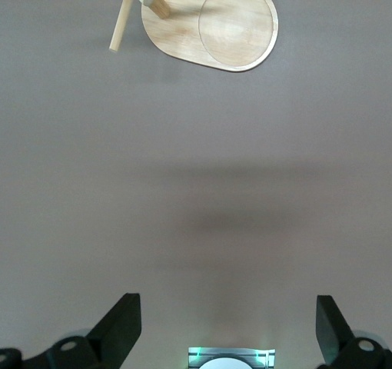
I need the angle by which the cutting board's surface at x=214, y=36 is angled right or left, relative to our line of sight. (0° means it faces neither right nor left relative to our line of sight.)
Left by 6°.
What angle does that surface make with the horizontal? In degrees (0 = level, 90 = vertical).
2°.
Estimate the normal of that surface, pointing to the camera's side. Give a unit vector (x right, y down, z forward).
x=-0.17, y=0.31, z=-0.93
